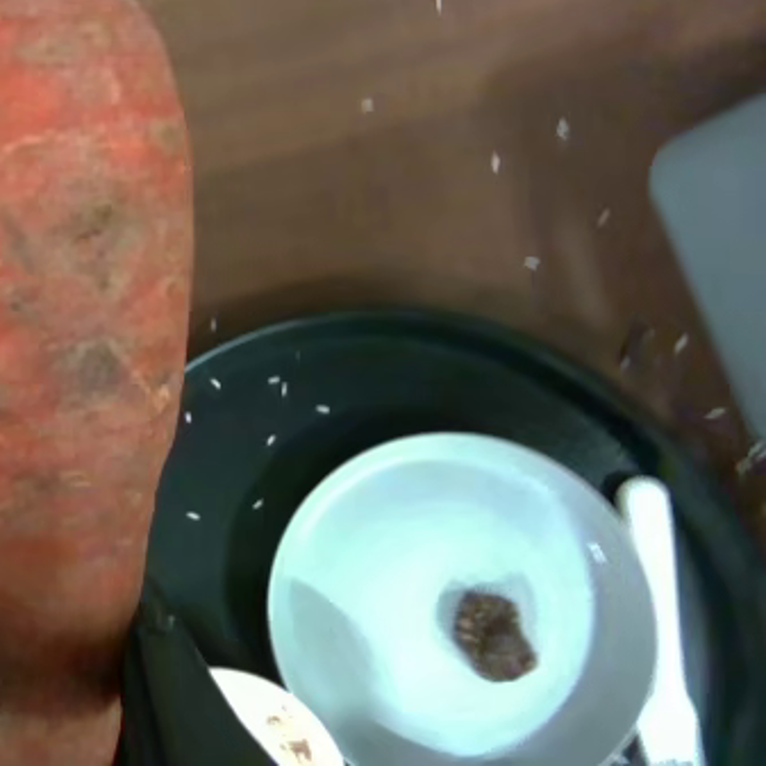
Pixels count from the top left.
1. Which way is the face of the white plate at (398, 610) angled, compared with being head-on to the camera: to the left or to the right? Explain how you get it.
Normal (right, down, forward): [0.27, -0.07, -0.96]
Result: right
